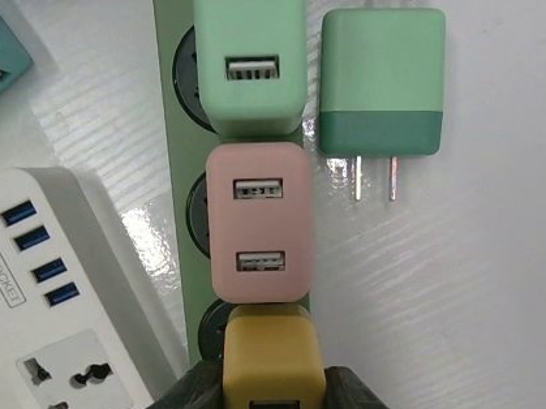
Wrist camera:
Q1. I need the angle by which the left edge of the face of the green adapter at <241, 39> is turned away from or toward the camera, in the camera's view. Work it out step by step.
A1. Normal (right, down, forward): [0.00, 0.05, -1.00]
Result: Away by 3°.

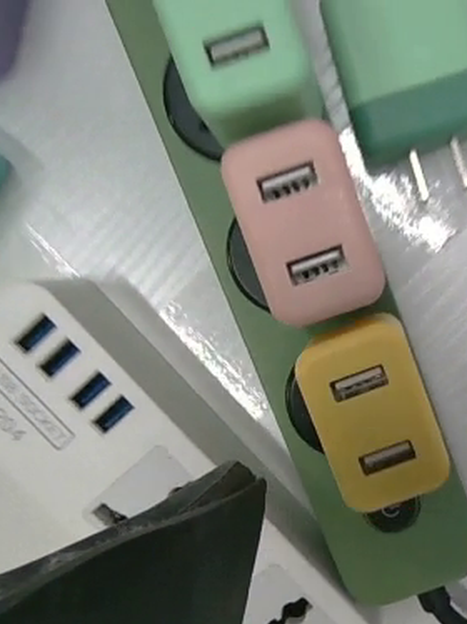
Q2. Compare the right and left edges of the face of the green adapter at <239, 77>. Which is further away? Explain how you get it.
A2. Normal (right, down, forward): [-0.19, 0.03, -0.98]
Result: Left.

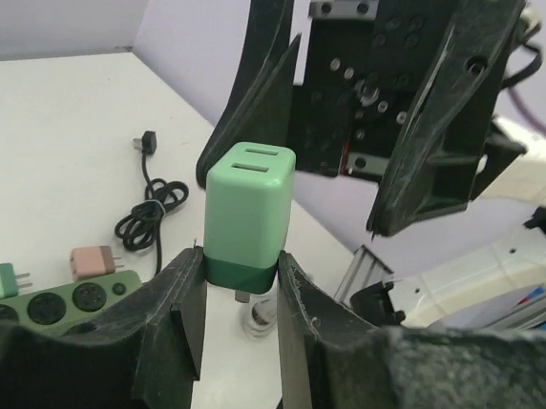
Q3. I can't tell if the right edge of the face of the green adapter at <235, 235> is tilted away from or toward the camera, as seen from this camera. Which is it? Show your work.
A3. Normal (right, down, forward): [-0.17, 0.36, -0.92]
Result: Toward.

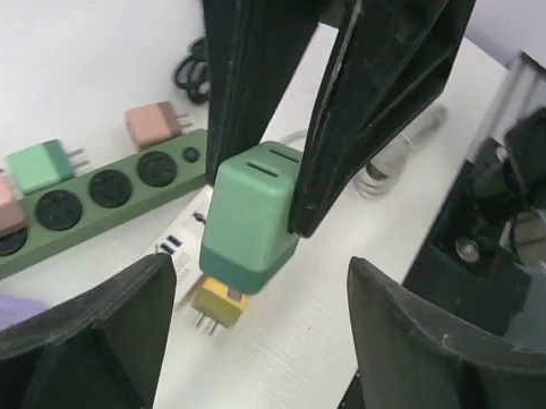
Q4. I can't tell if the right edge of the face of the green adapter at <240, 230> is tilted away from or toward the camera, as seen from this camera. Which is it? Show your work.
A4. Normal (right, down, forward): [-0.40, 0.32, -0.86]
Result: Toward.

